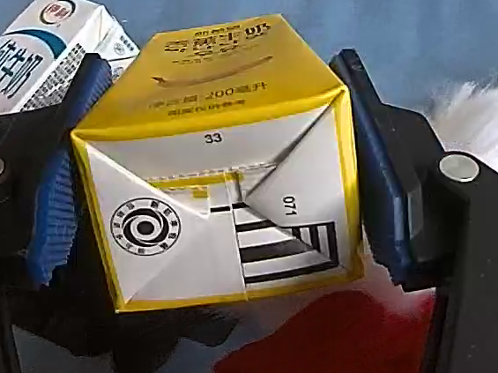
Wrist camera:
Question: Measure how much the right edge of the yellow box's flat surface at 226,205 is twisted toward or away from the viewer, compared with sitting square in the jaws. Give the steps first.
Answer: Normal (right, down, forward): x=0.01, y=0.37, z=-0.93
Line between the fingertips: x=1.00, y=-0.01, z=0.06
Result: 3° toward

